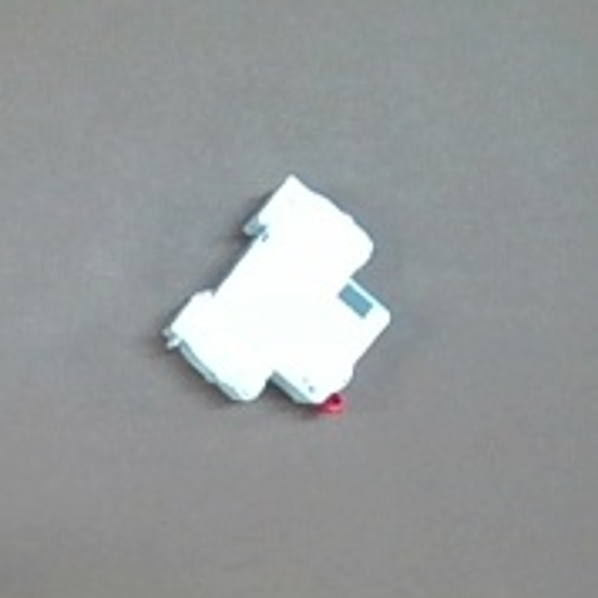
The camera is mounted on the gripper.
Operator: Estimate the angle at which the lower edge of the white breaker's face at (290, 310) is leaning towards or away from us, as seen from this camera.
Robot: Towards us by 3°
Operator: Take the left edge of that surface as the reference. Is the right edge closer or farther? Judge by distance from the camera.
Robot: Farther
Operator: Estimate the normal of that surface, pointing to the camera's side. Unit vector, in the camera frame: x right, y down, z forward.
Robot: x=0.20, y=-0.06, z=-0.98
